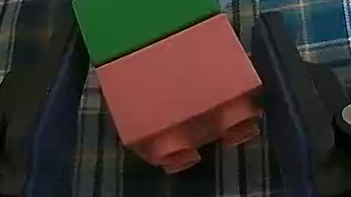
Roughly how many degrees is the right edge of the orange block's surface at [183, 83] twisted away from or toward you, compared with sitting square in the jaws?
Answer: 10° toward me.
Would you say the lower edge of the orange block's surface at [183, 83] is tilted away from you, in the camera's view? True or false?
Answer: False.
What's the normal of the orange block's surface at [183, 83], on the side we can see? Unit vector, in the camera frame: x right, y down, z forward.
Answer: x=-0.18, y=-0.25, z=-0.95
